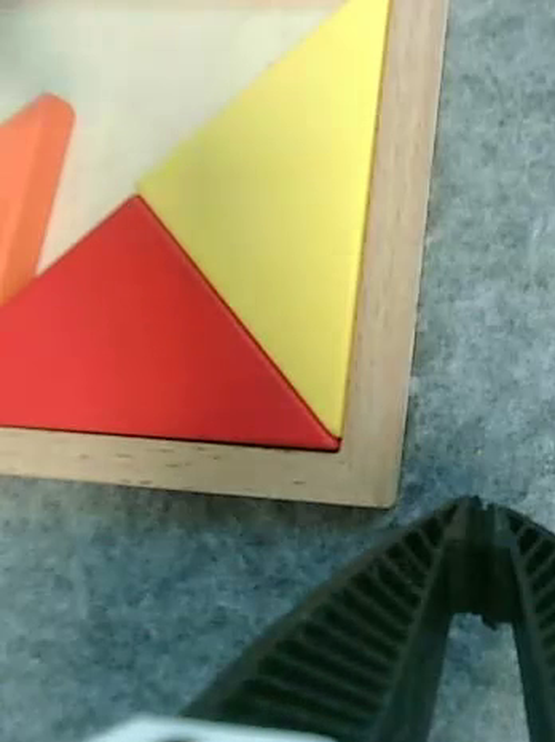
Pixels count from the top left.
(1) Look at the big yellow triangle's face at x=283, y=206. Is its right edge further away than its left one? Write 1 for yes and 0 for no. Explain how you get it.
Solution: Normal (right, down, forward): x=-0.39, y=-0.17, z=-0.90
Result: 0
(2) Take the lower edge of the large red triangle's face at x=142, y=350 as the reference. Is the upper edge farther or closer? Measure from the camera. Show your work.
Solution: Normal (right, down, forward): x=-0.42, y=-0.16, z=-0.89
Result: farther
